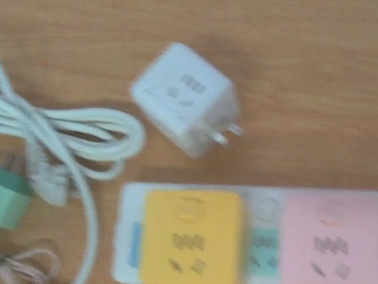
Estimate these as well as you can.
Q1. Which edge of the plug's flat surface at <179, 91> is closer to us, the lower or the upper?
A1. lower

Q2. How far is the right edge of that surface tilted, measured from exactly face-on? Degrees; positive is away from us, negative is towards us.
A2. -16

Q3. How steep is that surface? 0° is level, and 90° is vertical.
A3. 0 degrees

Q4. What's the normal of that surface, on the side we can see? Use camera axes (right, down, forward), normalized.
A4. (-0.23, -0.39, -0.89)

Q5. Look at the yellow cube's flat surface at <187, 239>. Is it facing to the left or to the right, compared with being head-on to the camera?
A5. left

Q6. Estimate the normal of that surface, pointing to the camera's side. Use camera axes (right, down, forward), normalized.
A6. (-0.24, -0.35, -0.91)

